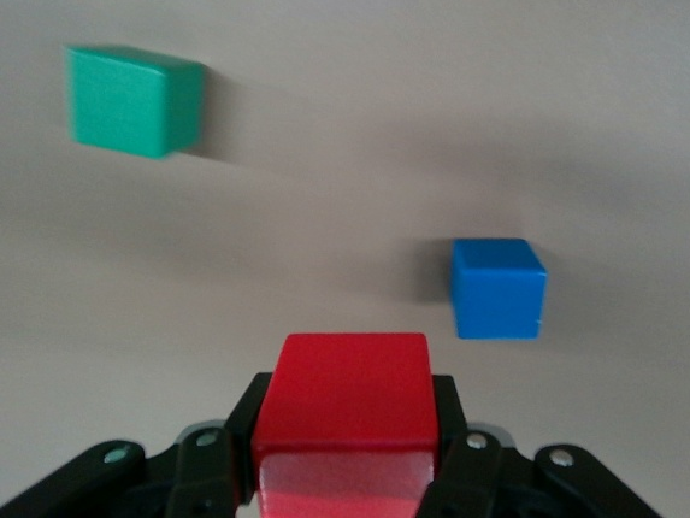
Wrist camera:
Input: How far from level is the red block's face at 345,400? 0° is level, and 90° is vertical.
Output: 88 degrees
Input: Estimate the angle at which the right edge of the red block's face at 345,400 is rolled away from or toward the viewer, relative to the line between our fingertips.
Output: 1 degree away from the viewer
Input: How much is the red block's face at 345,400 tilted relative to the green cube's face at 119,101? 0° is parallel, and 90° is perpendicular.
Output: 89 degrees
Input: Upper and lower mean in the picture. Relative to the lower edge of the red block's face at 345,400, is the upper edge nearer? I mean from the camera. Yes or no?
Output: no
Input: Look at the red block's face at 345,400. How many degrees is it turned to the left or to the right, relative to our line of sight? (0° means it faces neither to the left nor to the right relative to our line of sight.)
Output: 3 degrees to the left
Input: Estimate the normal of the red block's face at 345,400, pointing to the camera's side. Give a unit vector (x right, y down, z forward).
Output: x=-0.03, y=-0.89, z=-0.46
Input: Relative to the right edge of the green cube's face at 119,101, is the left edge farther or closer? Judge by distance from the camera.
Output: farther
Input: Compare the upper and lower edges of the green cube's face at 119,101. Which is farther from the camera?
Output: the lower edge
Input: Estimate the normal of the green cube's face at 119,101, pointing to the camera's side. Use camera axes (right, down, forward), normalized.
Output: x=-0.10, y=0.44, z=-0.89
